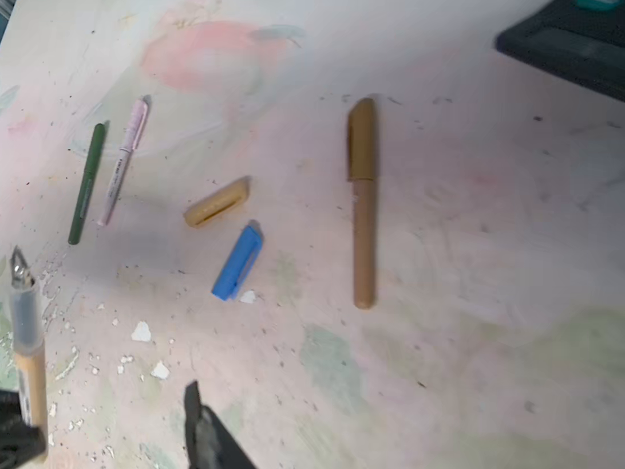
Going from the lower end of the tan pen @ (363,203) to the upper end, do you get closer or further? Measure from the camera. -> further
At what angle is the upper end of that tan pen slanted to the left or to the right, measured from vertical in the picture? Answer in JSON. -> {"direction": "left", "degrees": 1}
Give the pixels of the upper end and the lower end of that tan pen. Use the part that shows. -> (361,99) and (365,309)
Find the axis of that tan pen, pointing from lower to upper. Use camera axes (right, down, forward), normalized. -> (0.03, -0.97, 0.24)
